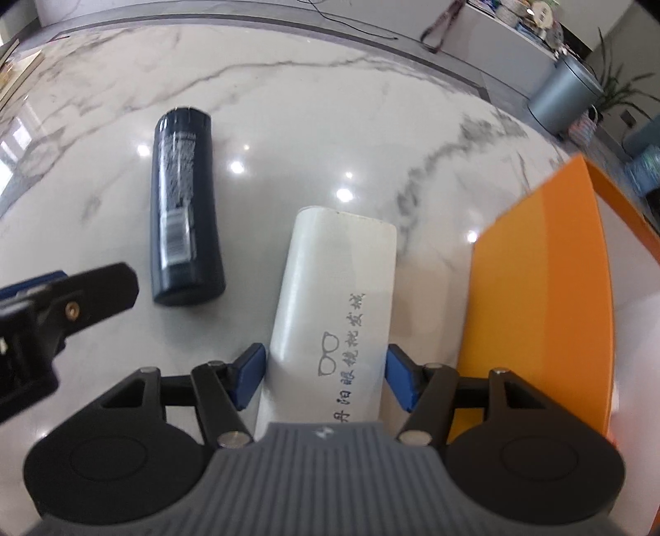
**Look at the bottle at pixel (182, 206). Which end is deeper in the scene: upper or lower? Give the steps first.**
Ends: upper (187, 107); lower (187, 305)
Axis, lower to upper (right, down, forward): [-0.22, -0.92, 0.31]
Result: upper

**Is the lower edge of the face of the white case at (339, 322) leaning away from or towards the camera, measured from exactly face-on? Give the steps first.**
Normal (right, down, forward): [0.10, -0.34, -0.94]
Result: towards

